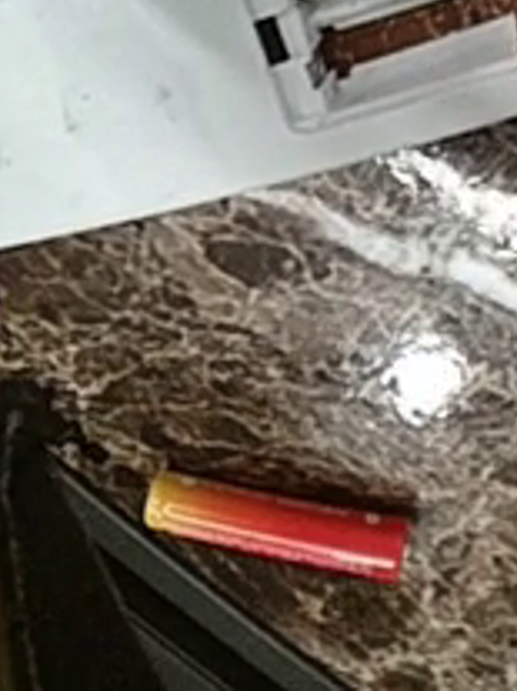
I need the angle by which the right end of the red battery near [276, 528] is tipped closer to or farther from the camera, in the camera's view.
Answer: closer by 9 deg
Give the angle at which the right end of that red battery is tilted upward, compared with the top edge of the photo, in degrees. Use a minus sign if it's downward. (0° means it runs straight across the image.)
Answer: -11
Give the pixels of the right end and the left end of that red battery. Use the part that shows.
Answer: [406, 551] and [147, 500]
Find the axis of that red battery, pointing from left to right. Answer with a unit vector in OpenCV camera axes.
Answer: [0.96, 0.17, -0.21]
